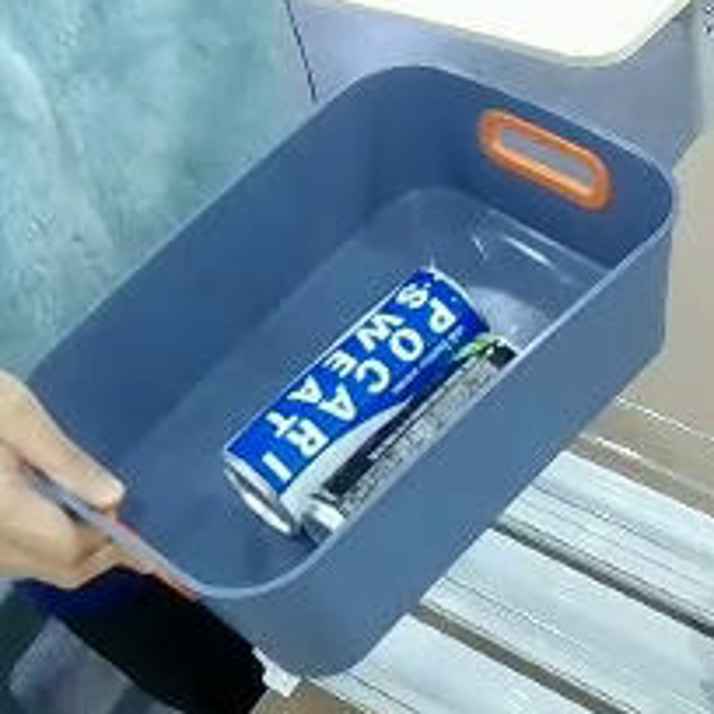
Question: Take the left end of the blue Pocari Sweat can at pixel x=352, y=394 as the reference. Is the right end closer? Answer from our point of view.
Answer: Nope.

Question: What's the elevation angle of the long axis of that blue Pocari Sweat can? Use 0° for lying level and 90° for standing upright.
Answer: 2 deg.

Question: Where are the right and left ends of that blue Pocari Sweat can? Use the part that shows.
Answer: x=465, y=293 and x=242, y=497

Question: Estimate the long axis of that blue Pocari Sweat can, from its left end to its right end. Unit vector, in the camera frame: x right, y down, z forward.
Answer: [0.71, -0.65, 0.28]

